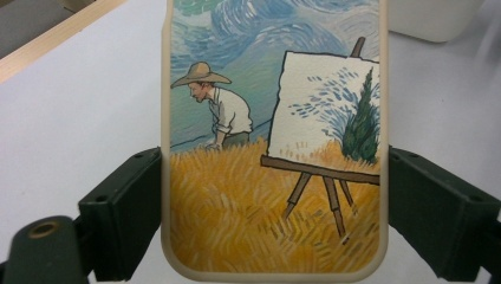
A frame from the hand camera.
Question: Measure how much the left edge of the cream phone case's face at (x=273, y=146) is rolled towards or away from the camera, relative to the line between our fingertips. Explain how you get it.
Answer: Normal (right, down, forward): x=0.00, y=-0.02, z=-1.00
Line between the fingertips: x=1.00, y=0.00, z=0.00
Result: 0°

